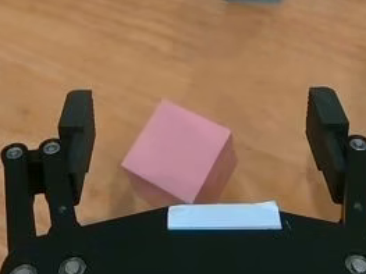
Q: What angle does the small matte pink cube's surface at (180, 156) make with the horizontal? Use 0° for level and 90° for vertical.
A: 1°
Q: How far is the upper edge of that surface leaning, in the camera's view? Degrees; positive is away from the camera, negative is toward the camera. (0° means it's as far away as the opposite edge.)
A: 23
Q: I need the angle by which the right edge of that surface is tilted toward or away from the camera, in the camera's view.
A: Toward by 9°
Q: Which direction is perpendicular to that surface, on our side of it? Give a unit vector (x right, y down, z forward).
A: [-0.14, -0.41, -0.90]
